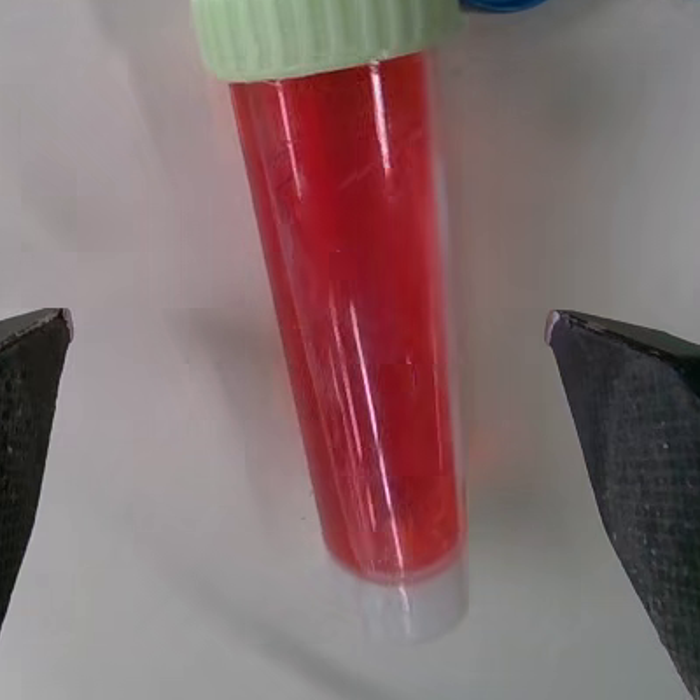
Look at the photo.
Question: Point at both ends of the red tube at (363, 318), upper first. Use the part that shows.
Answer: (332, 65) and (394, 583)

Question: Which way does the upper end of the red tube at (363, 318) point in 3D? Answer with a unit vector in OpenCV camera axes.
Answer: (-0.11, -0.85, -0.51)

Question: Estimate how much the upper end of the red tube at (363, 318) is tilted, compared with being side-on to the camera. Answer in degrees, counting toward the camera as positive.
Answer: 33

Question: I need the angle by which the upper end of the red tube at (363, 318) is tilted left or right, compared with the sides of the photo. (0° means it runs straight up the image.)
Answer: 7 deg left

